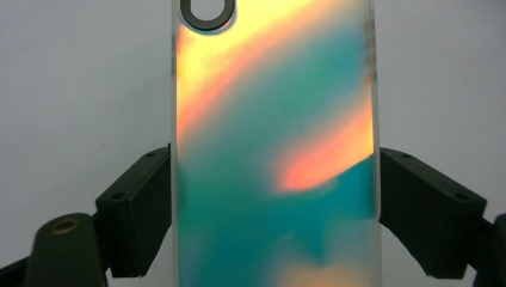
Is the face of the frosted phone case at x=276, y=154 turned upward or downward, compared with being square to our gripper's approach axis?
up

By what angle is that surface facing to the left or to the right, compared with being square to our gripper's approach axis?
right by 3 deg

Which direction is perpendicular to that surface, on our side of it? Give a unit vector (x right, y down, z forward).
(0.05, -0.03, -1.00)

